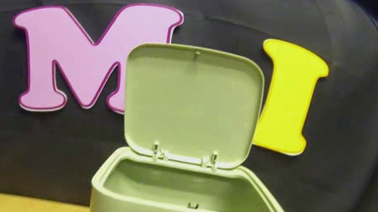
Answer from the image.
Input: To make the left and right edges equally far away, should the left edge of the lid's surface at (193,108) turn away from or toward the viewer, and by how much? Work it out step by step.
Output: Normal (right, down, forward): [0.03, 0.14, -0.99]
Result: turn it away from the viewer by 3 degrees
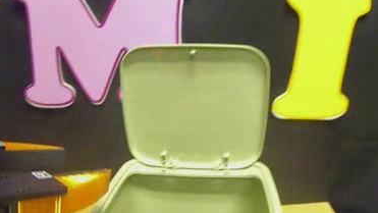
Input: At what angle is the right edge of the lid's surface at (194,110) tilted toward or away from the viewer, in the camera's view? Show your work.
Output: Normal (right, down, forward): [-0.10, 0.37, -0.93]
Result: toward by 5 degrees
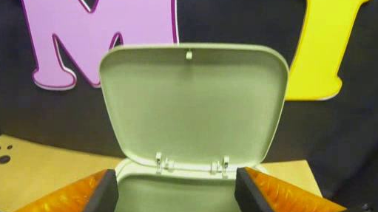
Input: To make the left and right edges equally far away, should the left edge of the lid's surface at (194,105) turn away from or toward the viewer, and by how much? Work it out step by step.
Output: Normal (right, down, forward): [-0.12, 0.59, -0.80]
Result: turn it toward the viewer by 7 degrees
